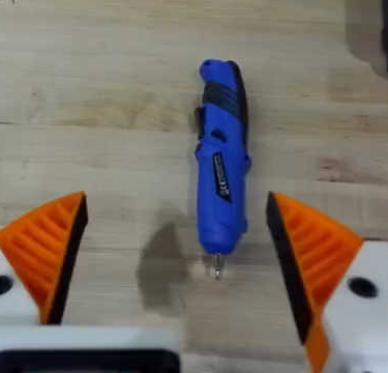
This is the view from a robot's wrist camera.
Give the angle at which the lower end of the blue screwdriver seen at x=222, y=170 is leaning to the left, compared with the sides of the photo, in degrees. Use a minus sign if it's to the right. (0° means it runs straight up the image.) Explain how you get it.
Ends: lower x=219, y=279; upper x=224, y=59
Result: 1
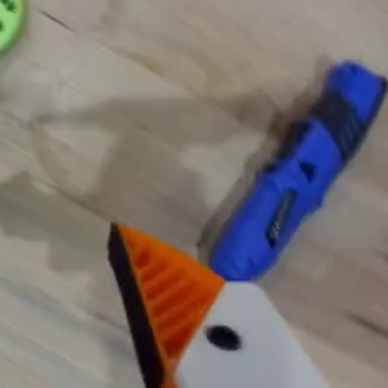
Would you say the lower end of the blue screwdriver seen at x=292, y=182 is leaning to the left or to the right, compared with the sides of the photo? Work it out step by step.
Ends: lower x=222, y=276; upper x=375, y=69
Result: to the left
